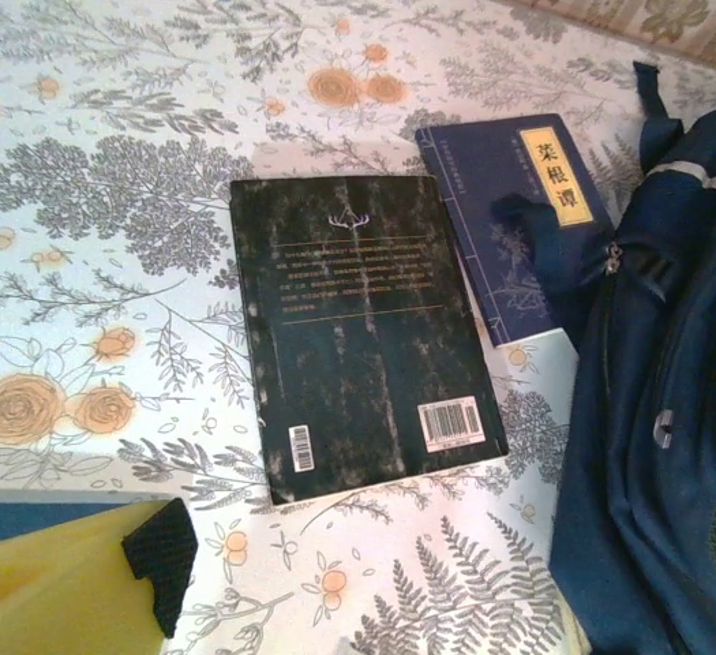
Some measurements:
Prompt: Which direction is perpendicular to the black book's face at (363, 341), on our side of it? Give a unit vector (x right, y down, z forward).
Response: (0.14, -0.36, -0.92)

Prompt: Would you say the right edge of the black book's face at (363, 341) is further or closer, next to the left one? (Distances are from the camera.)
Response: further

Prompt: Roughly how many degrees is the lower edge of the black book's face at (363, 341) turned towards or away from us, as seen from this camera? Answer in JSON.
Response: {"direction": "towards", "degrees": 20}

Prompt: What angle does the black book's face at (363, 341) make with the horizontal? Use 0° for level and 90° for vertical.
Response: 1 deg

